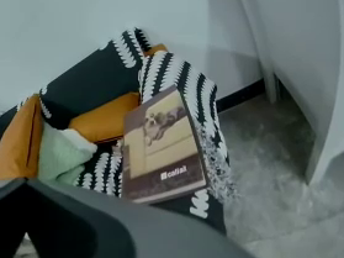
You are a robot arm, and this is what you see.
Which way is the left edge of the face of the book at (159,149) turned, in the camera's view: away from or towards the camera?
Away.

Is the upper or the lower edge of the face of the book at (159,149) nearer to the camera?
Lower.

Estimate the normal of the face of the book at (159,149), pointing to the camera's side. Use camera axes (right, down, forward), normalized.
[-0.48, -0.47, -0.74]

